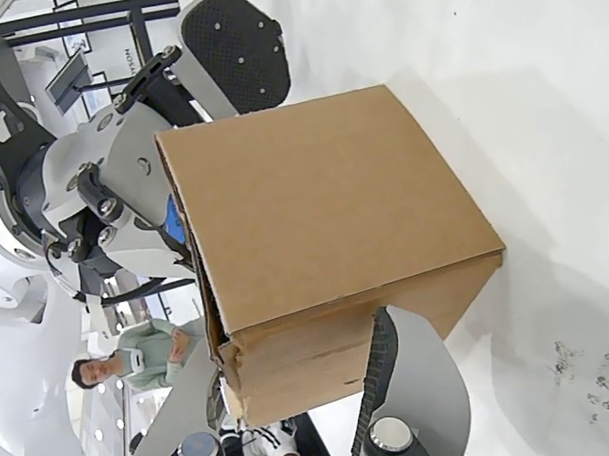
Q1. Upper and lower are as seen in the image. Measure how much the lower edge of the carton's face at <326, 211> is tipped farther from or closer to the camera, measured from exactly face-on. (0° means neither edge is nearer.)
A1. closer by 46°

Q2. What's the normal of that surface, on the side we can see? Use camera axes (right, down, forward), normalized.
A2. [0.04, -0.69, -0.72]

